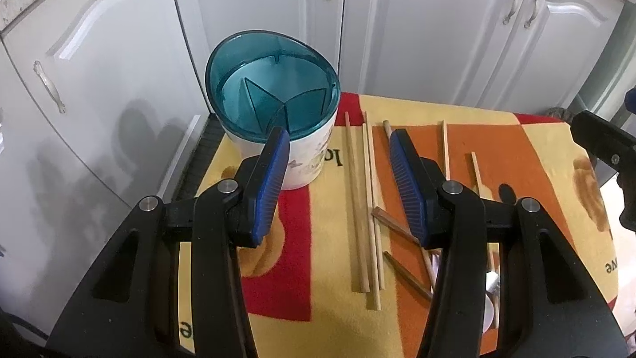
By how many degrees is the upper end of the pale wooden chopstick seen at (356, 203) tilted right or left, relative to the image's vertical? left by 6 degrees
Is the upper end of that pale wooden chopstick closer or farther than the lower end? farther
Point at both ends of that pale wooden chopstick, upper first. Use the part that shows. (346, 112) and (364, 292)
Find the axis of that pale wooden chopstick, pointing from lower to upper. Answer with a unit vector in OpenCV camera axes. (-0.01, -0.88, 0.47)
